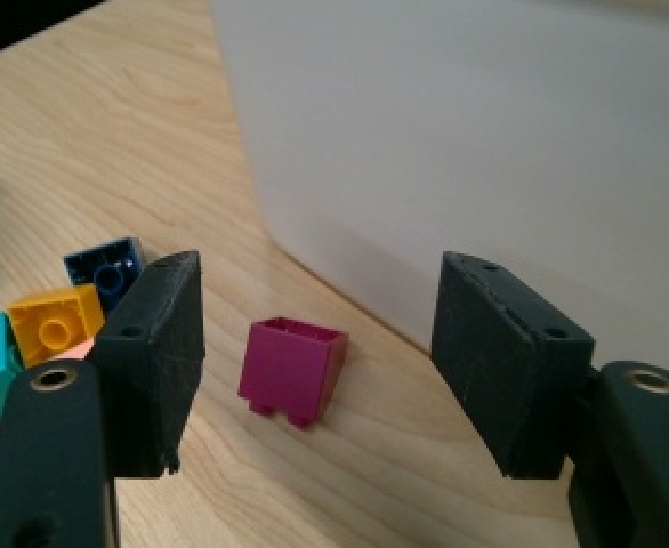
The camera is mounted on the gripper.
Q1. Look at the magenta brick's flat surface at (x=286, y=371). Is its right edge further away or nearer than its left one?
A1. nearer

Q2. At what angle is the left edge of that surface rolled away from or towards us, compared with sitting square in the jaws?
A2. 20 degrees away from us

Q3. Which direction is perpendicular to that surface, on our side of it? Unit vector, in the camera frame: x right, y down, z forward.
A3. [-0.23, 0.03, -0.97]

